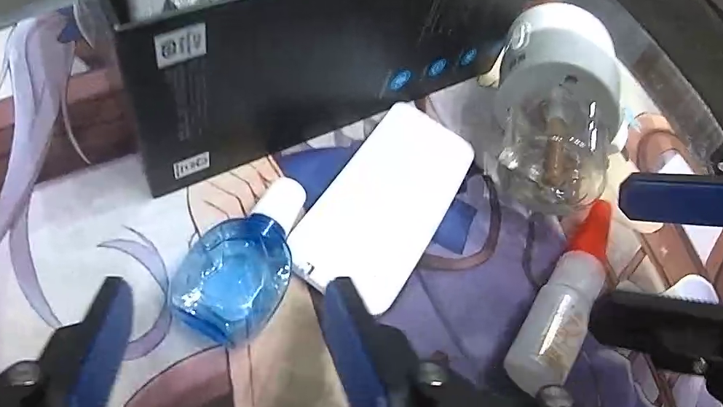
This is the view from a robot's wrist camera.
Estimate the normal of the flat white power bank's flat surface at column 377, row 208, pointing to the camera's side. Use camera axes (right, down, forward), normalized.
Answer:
x=0.28, y=-0.47, z=-0.84
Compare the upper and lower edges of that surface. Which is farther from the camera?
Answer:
Upper
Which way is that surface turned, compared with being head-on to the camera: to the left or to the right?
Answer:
Right
